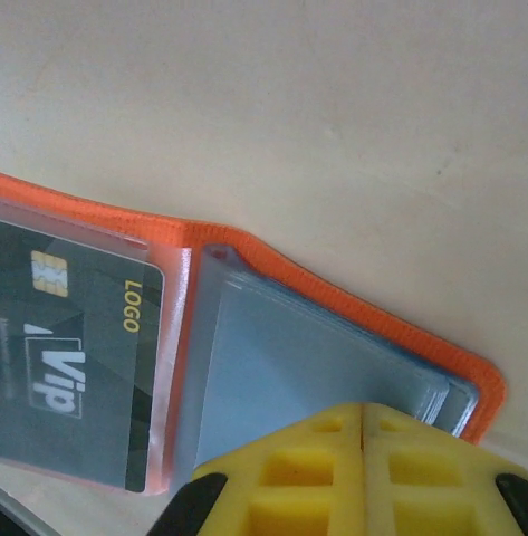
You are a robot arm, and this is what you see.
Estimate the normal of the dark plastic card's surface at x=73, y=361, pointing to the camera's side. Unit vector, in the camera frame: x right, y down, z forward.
x=-0.28, y=0.40, z=-0.87
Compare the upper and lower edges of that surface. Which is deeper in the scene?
Lower.
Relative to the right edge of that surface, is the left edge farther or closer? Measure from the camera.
Farther.
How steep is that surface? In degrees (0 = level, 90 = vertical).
21 deg.
